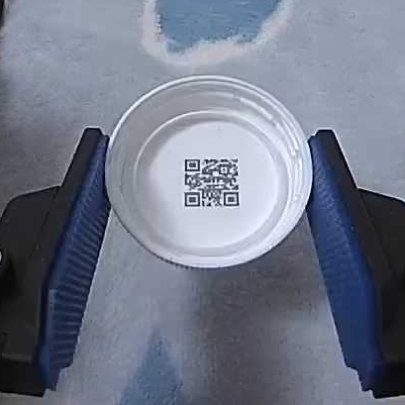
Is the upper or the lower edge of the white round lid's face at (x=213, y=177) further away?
Upper.
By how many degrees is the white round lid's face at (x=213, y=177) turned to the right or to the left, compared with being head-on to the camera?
2° left.
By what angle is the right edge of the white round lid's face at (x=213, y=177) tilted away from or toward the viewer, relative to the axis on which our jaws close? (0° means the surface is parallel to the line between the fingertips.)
2° toward.
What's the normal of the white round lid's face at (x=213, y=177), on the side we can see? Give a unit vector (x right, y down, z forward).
x=-0.05, y=-0.21, z=-0.98
